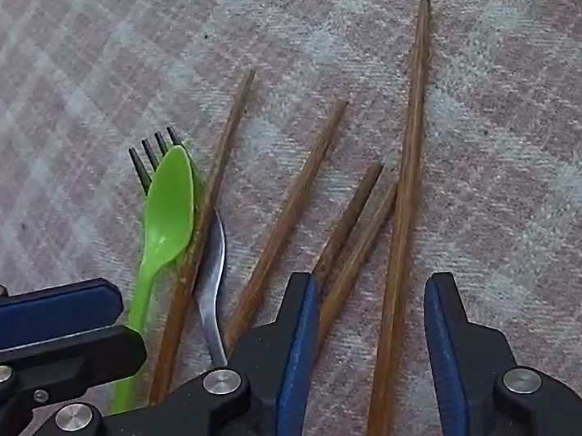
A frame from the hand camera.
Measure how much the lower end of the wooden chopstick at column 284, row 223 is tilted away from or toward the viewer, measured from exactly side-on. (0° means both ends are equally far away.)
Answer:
4 degrees away
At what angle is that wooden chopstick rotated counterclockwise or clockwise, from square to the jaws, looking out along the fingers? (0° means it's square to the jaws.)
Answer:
27 degrees CW
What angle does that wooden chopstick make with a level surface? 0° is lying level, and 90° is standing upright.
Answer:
0 degrees
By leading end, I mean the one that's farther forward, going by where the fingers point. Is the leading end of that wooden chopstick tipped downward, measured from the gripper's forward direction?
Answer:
No
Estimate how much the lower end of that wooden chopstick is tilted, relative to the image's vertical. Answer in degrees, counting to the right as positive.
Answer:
-25
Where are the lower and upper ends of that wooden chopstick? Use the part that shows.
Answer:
column 227, row 348 and column 344, row 99
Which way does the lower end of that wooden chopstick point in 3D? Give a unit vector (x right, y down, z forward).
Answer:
[-0.43, 0.90, 0.05]
